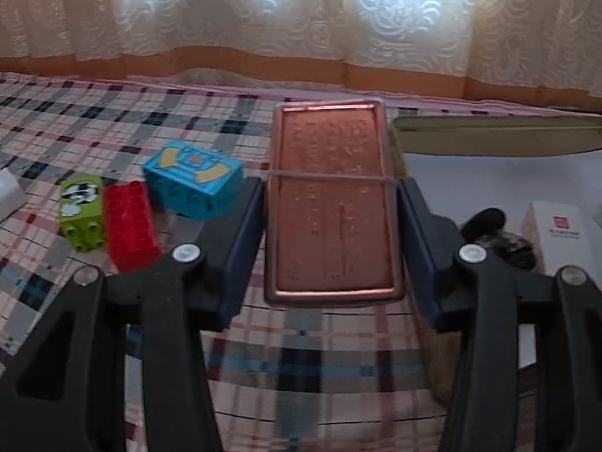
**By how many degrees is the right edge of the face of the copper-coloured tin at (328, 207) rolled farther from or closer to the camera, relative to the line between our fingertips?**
1 deg closer to the camera

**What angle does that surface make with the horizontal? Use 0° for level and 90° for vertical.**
21 deg

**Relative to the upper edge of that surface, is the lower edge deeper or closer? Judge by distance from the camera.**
closer

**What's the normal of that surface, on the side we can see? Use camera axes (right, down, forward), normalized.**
[-0.08, -0.34, -0.94]

